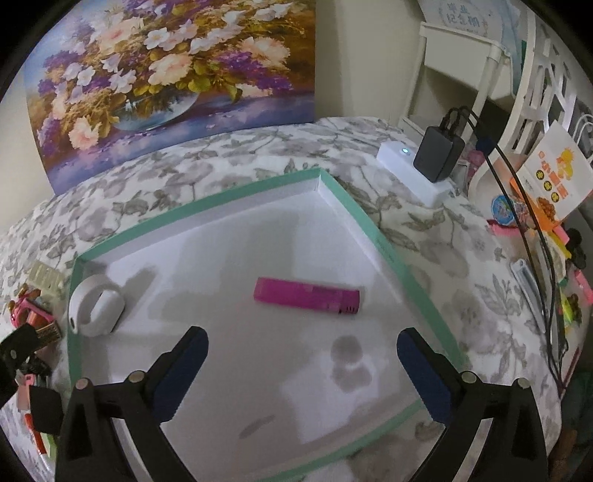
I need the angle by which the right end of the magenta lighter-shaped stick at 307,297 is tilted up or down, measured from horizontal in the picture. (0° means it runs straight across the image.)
9° down
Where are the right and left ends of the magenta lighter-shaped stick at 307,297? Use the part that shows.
360,304 and 254,288
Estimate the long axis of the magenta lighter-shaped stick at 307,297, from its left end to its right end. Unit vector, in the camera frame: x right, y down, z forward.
(0.99, 0.14, -0.09)
